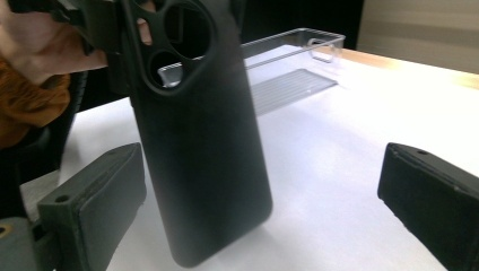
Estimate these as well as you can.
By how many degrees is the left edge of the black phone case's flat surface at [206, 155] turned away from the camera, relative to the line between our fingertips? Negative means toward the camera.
-29
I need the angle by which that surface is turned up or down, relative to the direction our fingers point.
12° up
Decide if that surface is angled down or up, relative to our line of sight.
Down
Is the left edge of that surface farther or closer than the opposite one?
Closer
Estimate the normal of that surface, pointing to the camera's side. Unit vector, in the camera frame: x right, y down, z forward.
(0.49, 0.10, -0.87)
